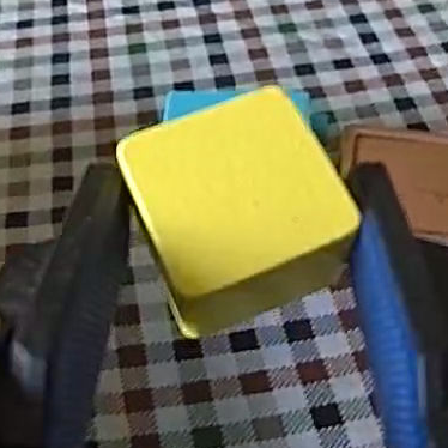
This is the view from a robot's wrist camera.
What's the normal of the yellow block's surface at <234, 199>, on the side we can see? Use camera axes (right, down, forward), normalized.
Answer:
[-0.03, -0.37, -0.93]
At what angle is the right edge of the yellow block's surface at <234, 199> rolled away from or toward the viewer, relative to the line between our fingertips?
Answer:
2 deg toward.
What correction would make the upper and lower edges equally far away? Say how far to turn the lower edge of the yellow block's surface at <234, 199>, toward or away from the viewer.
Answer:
Turn it 24 deg away from the viewer.
